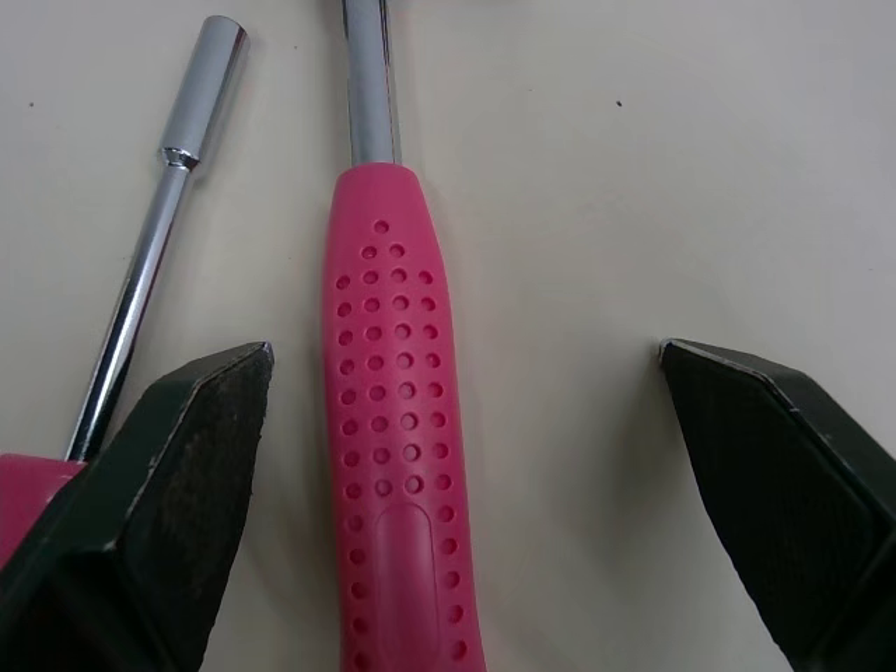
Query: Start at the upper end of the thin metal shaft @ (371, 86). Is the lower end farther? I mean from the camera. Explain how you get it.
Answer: Ends: lower (376, 163); upper (365, 0)
Axis, upper to lower (right, down, forward): (0.10, 0.96, -0.27)
Result: no
